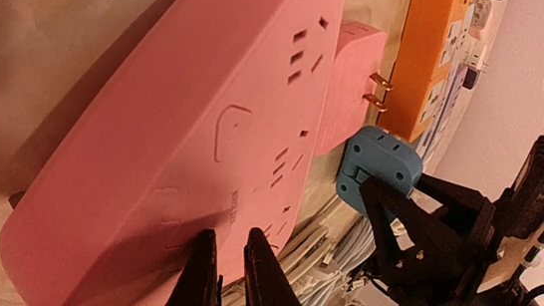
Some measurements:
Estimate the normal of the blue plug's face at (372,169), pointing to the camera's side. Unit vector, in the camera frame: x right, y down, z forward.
x=-0.73, y=0.40, z=-0.55
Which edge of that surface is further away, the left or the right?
left
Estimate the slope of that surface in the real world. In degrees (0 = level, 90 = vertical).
89°
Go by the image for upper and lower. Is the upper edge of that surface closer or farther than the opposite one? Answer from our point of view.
closer
